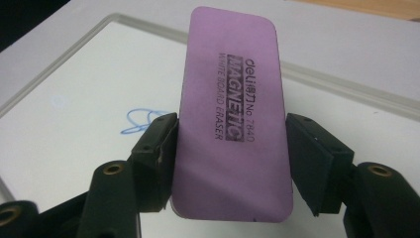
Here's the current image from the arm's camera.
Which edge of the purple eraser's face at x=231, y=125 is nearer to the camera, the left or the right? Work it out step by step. Normal (right, down, forward): (0.10, -0.34, -0.94)
Result: Left
